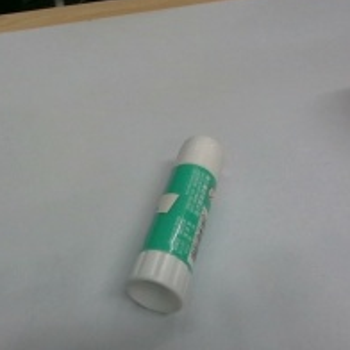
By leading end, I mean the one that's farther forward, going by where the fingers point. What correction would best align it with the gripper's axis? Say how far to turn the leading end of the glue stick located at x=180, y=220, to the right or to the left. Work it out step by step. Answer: Ends: upper x=208, y=138; lower x=149, y=309
Axis, lower to upper (right, down, forward): x=0.28, y=-0.68, z=0.68
Fingers: x=-0.10, y=-0.39, z=0.91
Result: turn it left by 22°
